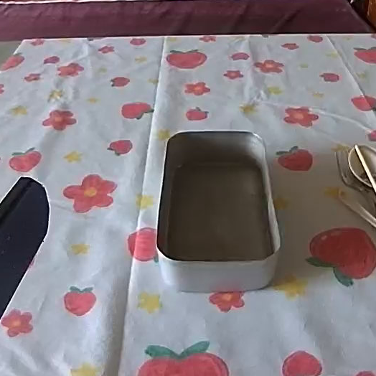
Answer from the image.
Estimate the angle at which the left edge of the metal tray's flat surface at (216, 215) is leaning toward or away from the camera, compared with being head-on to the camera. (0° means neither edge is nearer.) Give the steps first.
Normal (right, down, forward): (-0.04, -0.72, -0.70)
Result: 1° away.

